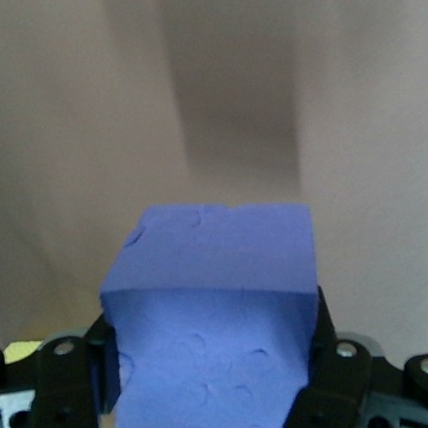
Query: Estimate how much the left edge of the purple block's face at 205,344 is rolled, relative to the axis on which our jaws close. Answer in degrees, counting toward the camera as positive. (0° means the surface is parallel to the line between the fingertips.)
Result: -5
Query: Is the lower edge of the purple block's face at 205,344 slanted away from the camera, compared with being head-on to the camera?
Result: Yes
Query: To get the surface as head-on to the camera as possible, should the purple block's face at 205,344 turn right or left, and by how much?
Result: Turn it right by 12°
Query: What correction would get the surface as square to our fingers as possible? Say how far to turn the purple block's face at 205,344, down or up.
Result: Turn it up by 7°
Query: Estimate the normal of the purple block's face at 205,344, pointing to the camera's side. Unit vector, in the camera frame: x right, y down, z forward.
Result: (-0.16, 0.35, -0.92)
